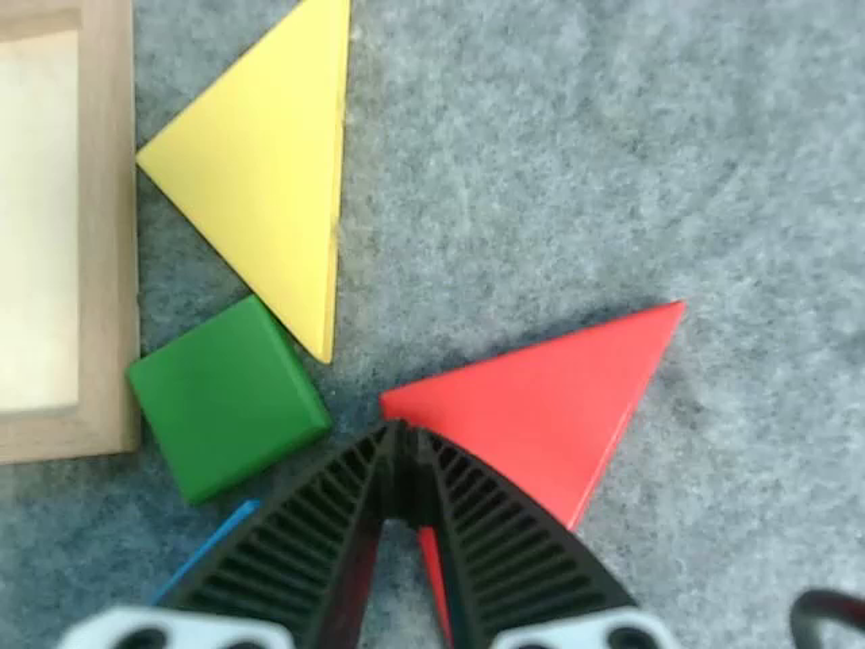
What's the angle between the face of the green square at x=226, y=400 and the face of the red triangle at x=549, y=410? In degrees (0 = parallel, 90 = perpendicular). 1 degree.
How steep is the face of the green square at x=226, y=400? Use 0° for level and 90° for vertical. 3 degrees.
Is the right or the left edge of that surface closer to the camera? Right.
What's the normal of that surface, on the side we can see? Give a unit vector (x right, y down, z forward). [-0.12, -0.19, -0.97]
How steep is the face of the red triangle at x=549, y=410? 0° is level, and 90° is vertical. 2 degrees.
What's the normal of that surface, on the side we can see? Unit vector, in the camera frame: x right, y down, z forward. [-0.14, -0.18, -0.97]
